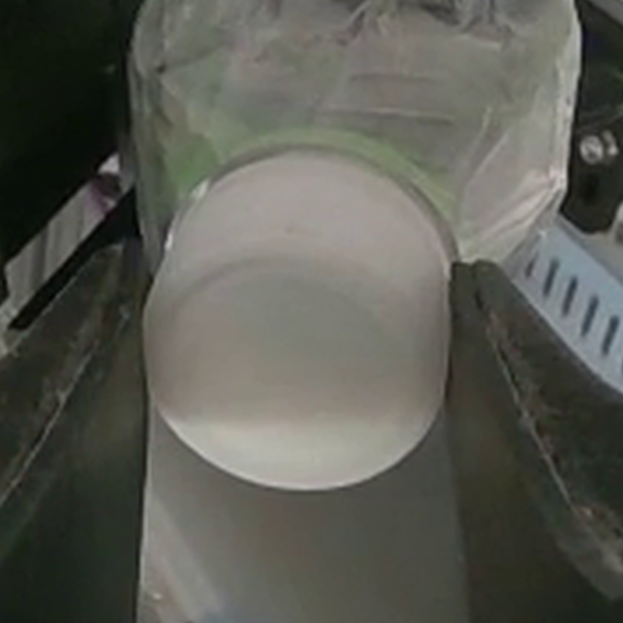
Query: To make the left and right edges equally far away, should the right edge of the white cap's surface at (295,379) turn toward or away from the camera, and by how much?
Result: 0°
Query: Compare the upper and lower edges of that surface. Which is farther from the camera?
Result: the lower edge
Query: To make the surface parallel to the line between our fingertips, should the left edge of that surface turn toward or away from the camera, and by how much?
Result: turn it away from the camera by 1°
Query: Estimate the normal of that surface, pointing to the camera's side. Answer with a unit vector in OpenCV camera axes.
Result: (0.01, 0.40, -0.92)
